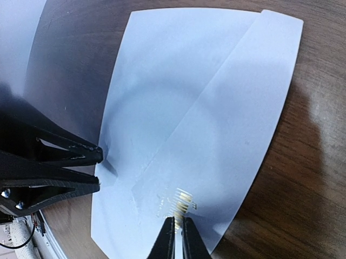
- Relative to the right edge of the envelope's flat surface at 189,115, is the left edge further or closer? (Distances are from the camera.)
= Further
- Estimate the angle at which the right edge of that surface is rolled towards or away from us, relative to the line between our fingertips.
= 34 degrees towards us
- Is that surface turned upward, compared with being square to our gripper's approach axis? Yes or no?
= Yes
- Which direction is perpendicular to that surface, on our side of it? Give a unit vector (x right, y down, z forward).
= x=-0.58, y=0.02, z=-0.82
